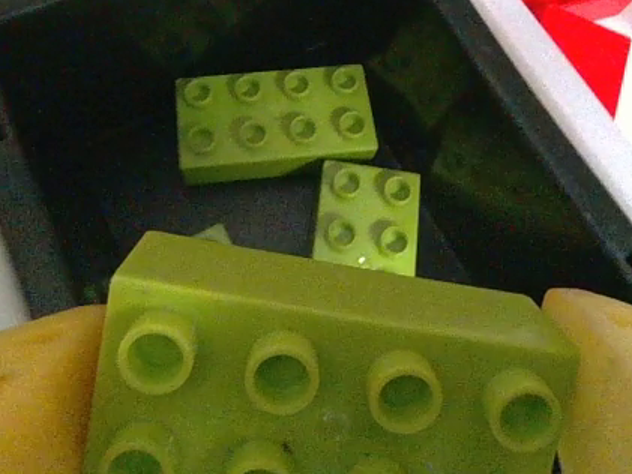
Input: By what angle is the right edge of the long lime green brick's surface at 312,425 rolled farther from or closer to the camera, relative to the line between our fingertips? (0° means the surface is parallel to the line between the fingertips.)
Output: 2° farther.
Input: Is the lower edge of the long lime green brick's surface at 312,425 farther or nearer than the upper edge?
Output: Farther.
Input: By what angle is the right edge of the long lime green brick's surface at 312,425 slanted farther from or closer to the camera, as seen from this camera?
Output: 1° farther.
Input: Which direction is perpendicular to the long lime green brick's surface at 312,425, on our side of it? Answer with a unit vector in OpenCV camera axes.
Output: [0.02, 0.28, -0.96]
